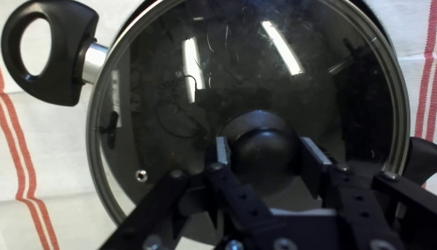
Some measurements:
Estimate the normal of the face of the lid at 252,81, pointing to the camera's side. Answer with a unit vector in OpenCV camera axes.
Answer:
(0.03, 0.21, -0.98)
